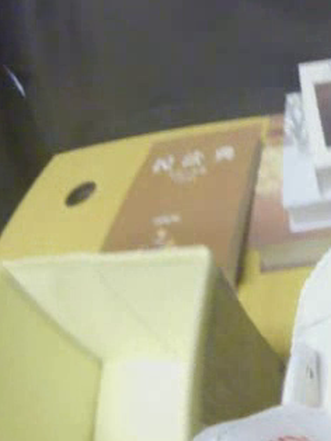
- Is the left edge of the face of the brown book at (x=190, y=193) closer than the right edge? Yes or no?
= No.
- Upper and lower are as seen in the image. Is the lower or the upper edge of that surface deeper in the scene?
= The upper edge.
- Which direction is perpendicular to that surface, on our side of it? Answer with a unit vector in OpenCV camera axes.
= [-0.36, -0.73, -0.58]
